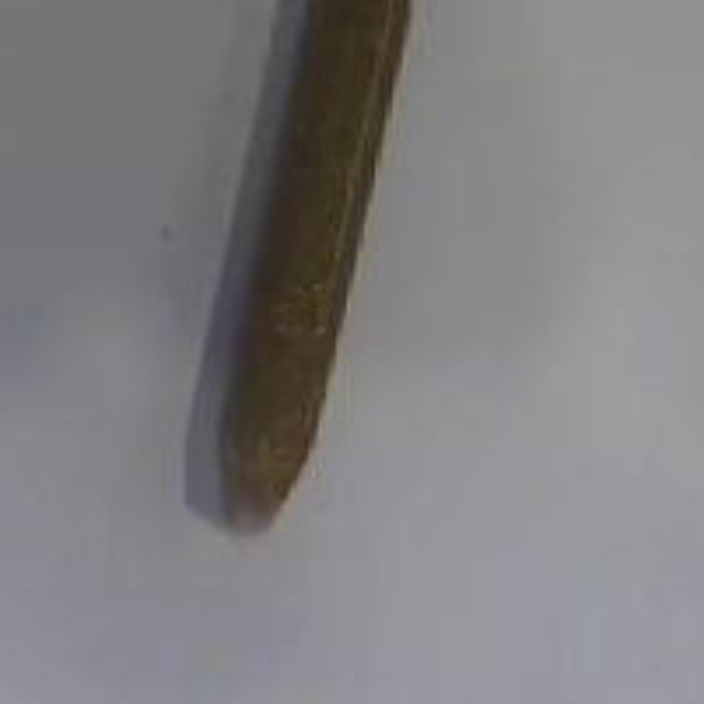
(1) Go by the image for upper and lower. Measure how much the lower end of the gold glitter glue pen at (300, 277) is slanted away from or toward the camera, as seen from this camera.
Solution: 10° toward
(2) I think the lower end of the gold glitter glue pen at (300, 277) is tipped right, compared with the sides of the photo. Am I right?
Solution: no
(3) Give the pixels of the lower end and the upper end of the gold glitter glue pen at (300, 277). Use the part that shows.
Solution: (253, 530) and (352, 0)
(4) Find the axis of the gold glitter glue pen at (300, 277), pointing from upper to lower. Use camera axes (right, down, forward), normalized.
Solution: [-0.13, 0.98, -0.14]
